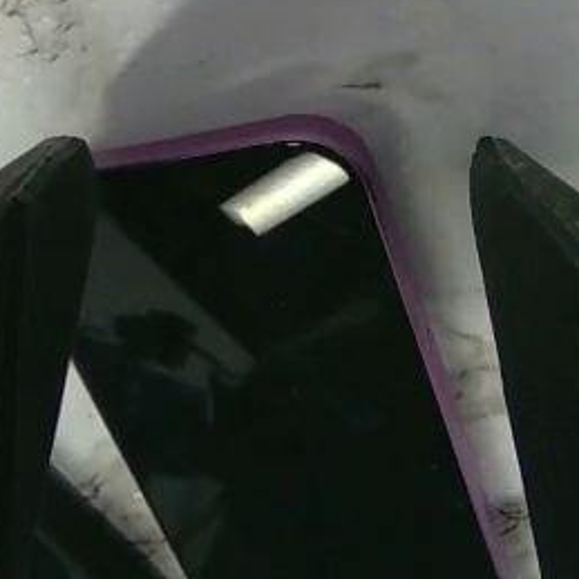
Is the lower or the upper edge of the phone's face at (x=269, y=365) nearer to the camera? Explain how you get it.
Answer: Normal (right, down, forward): [-0.16, 0.59, -0.79]
Result: the upper edge
